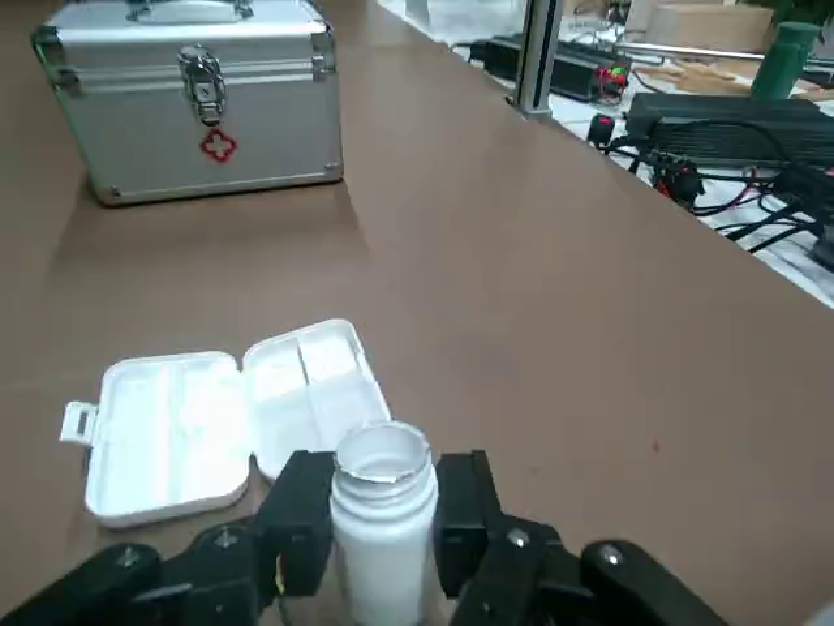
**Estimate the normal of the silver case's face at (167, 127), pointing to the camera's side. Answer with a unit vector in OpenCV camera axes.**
[0.30, 0.61, -0.73]

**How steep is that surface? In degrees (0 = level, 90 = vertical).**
90 deg

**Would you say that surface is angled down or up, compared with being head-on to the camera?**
down

